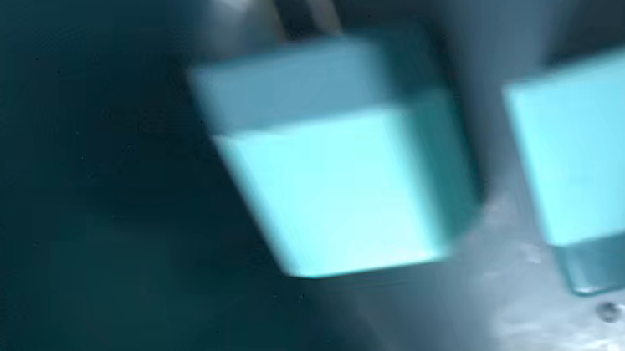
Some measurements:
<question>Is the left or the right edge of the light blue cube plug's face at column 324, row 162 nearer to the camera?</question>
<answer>right</answer>
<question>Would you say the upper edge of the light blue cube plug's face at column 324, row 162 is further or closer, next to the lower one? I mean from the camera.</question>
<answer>closer</answer>
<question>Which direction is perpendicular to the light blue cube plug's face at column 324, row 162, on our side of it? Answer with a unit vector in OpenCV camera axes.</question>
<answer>[-0.51, 0.29, -0.81]</answer>
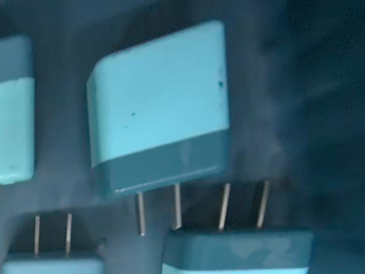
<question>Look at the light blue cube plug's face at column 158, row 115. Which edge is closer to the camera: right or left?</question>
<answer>left</answer>
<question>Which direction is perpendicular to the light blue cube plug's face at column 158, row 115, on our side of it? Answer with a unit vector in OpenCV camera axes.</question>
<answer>[0.30, -0.12, -0.95]</answer>
